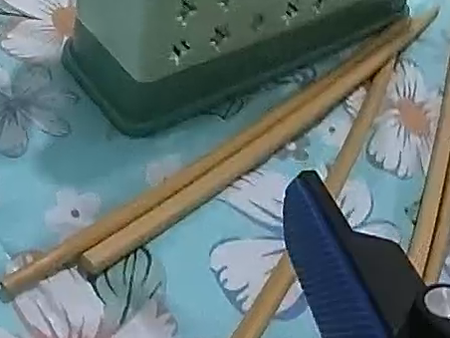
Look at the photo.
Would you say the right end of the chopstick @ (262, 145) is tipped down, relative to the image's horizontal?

No.

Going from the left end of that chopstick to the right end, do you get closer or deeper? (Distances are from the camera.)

Deeper.

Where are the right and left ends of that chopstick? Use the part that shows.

(433, 8) and (82, 270)

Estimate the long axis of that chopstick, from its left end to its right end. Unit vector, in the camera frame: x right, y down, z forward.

[0.65, -0.46, 0.60]

